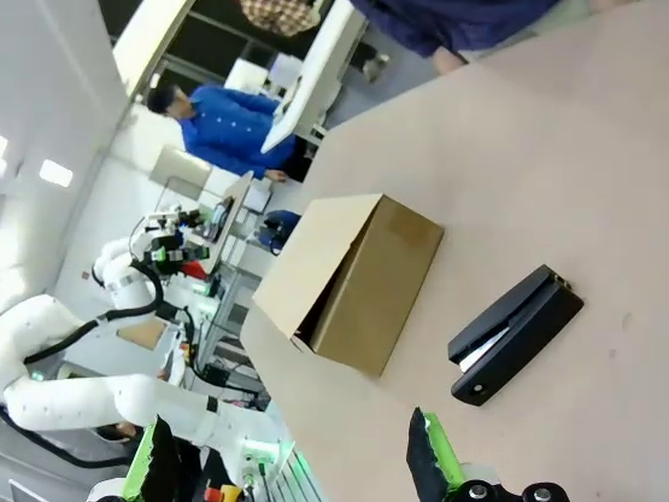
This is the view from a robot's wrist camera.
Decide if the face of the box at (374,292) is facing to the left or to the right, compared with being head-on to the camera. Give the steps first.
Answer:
Normal (right, down, forward): x=0.33, y=0.08, z=-0.94
Result: Right
